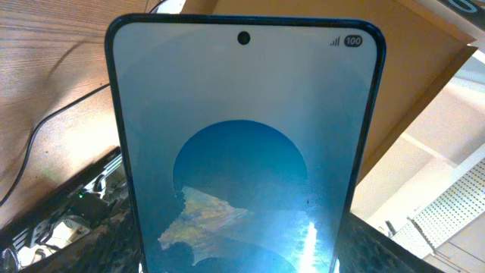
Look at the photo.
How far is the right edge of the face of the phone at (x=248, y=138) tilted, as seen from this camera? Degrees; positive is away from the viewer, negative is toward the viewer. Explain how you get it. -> Normal (right, down, forward): [-0.01, 0.33, -0.94]
Result: 1
